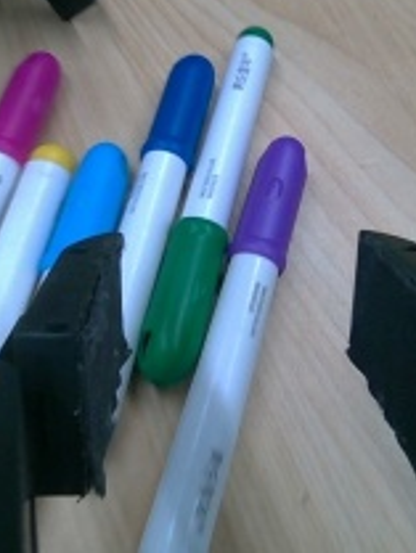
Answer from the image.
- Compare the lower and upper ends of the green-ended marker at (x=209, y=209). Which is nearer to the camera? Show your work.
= Ends: upper (x=260, y=28); lower (x=159, y=384)
Axis, lower to upper (right, down, forward): (0.23, -0.87, 0.43)
Result: The lower end
